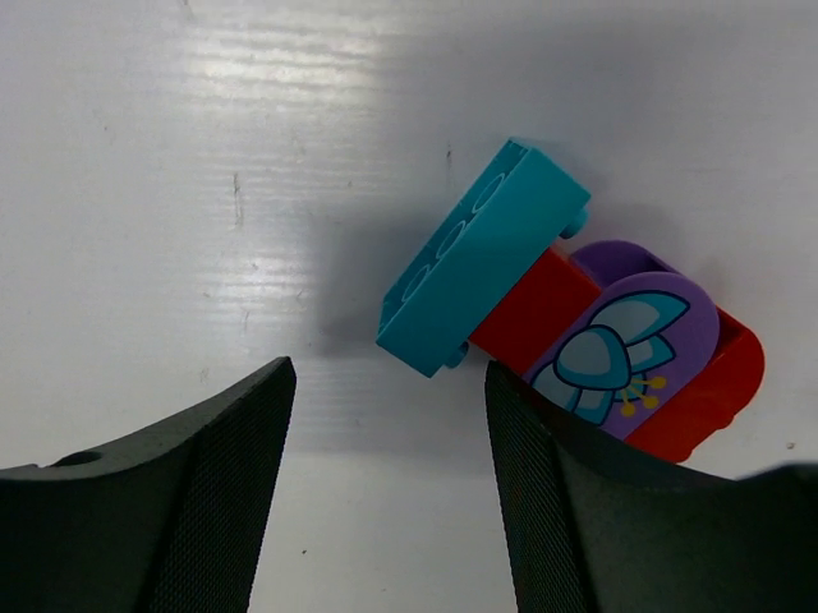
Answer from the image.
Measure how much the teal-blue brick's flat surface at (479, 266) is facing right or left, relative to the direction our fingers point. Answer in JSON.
{"direction": "left", "degrees": 4}

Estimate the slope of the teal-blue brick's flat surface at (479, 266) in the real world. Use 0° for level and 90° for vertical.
4°

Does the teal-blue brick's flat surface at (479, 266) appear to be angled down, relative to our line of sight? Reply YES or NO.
YES

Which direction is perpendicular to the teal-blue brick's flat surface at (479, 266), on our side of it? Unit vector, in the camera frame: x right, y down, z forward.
(-0.07, 0.35, -0.93)

